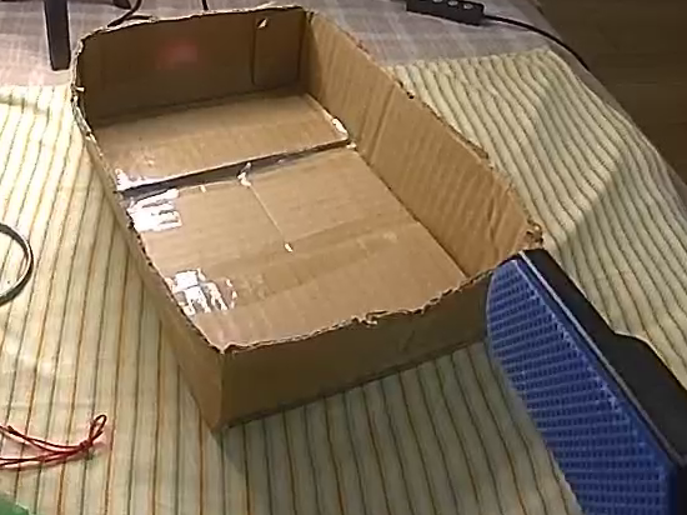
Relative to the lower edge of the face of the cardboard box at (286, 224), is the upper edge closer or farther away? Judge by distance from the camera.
farther away

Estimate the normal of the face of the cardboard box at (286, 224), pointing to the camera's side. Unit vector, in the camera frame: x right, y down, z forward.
x=0.13, y=-0.72, z=-0.69

